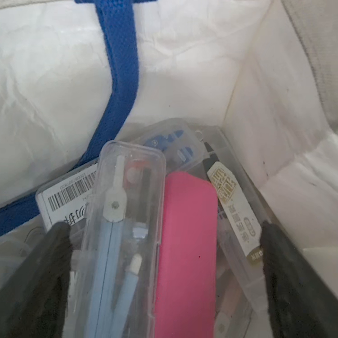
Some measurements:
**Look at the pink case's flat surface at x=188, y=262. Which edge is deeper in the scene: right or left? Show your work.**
Normal (right, down, forward): (0.54, -0.17, -0.82)
Result: Right

